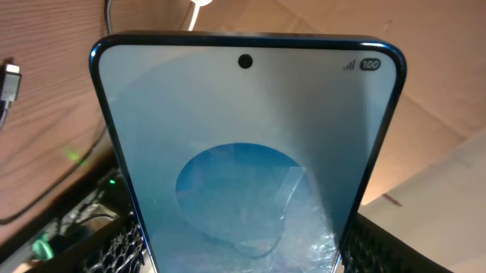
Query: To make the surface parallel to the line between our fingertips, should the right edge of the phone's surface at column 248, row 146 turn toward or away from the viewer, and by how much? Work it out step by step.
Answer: Normal (right, down, forward): x=-0.03, y=0.48, z=-0.87
Line between the fingertips: x=1.00, y=0.01, z=-0.01
Result: turn it 1 degree away from the viewer
